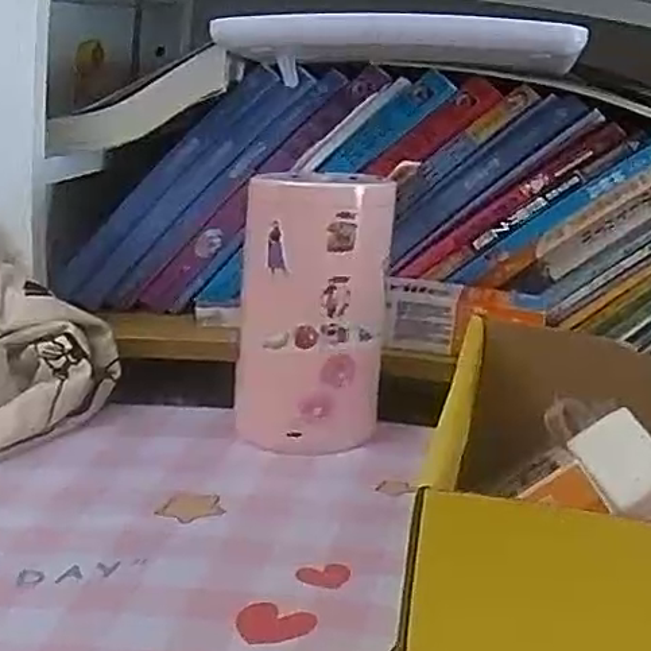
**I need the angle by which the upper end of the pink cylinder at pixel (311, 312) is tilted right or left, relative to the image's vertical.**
3° right

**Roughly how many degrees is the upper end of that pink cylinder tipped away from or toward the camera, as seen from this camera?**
13° toward

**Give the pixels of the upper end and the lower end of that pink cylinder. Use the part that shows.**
(321, 173) and (304, 453)

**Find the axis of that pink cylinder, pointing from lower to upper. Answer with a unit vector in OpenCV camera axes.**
x=0.04, y=-0.97, z=-0.23

